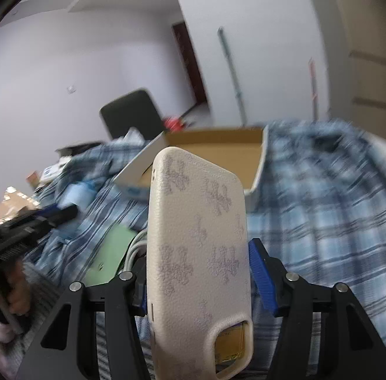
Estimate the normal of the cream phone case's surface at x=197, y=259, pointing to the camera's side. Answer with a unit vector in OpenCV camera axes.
[0.58, -0.36, -0.73]

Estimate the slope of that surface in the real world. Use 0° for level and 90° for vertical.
57°.

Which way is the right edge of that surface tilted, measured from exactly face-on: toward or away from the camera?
Away from the camera.

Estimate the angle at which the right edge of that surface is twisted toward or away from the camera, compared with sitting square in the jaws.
Away from the camera by 39°.

